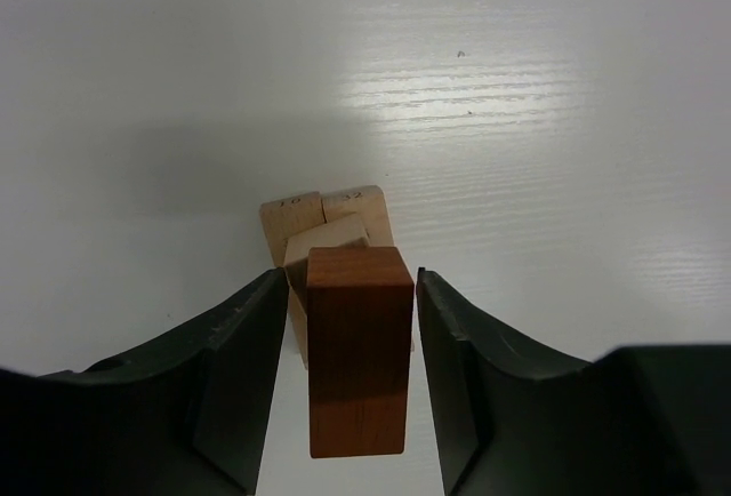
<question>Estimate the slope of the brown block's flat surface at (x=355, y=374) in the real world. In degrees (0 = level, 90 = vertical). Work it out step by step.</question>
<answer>Normal (right, down, forward): (0.09, 0.33, -0.94)
Up: (0.11, 0.35, -0.93)
Result: 1 degree</answer>
